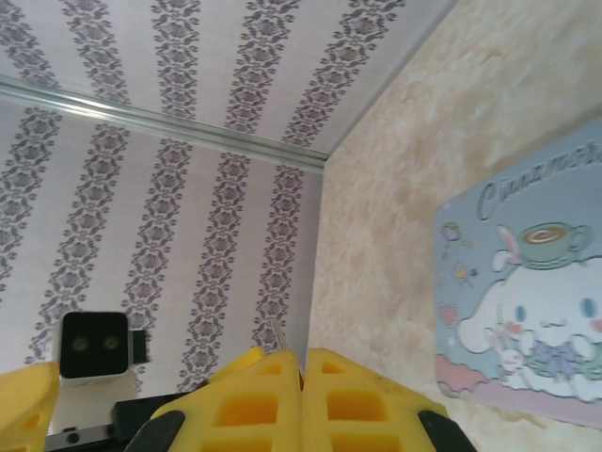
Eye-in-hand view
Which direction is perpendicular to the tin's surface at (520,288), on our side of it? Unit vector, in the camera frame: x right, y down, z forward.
[-0.95, -0.17, -0.24]
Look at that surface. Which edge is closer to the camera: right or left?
right
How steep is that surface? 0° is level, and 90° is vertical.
1°
